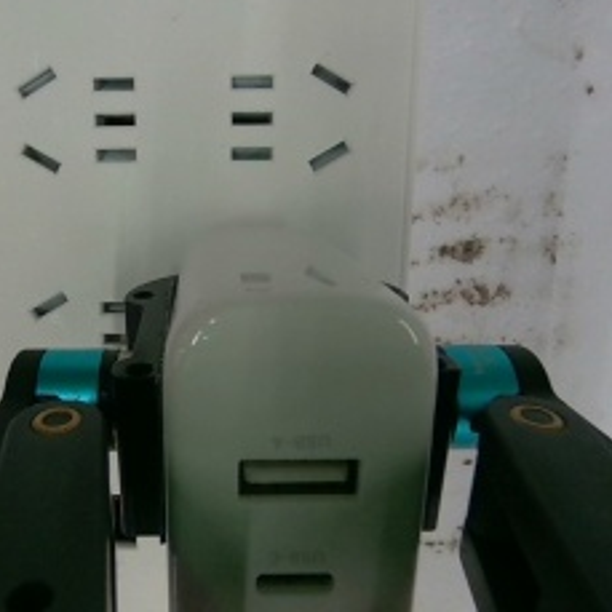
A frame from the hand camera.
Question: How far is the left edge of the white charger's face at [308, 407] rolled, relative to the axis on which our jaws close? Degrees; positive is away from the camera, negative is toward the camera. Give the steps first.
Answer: Normal (right, down, forward): x=0.17, y=0.26, z=-0.95
Line between the fingertips: x=0.98, y=0.00, z=0.19
Result: 1

